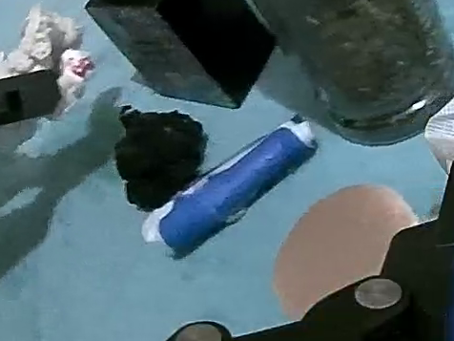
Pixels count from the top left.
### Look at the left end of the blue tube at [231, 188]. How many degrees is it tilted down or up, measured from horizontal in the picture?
38 deg down

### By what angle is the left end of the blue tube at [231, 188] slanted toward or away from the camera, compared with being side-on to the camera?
8 deg away

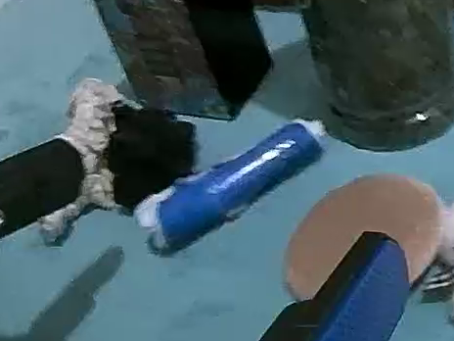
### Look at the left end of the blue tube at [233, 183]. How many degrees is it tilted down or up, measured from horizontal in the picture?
31 deg down

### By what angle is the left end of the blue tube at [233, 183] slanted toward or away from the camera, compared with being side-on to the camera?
7 deg toward

